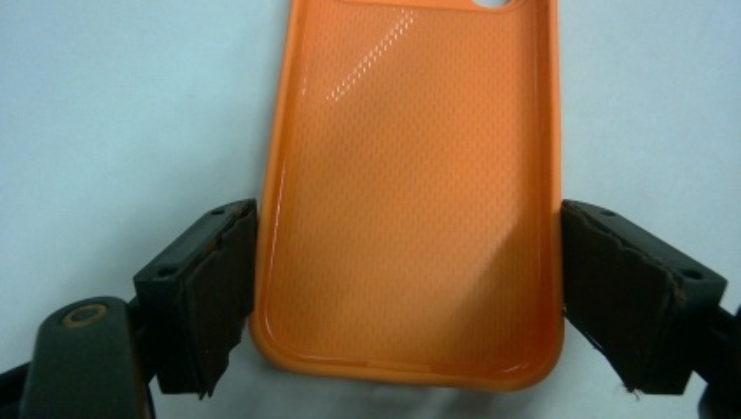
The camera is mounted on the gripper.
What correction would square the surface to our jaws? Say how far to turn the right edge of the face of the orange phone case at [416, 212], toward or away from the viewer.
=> 0°.
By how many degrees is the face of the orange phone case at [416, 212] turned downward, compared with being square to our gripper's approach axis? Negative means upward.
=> -29
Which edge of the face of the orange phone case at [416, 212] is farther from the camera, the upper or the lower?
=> Upper.
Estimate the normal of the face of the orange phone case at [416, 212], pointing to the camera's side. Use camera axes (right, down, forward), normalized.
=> x=0.00, y=-0.20, z=-0.98
